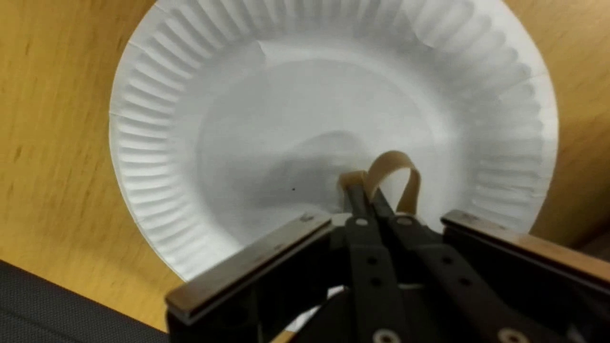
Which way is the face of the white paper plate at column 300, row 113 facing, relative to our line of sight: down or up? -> Down
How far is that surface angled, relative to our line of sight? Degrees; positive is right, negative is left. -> -6
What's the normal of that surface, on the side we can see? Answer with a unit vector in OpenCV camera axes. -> [-0.08, 0.45, -0.89]
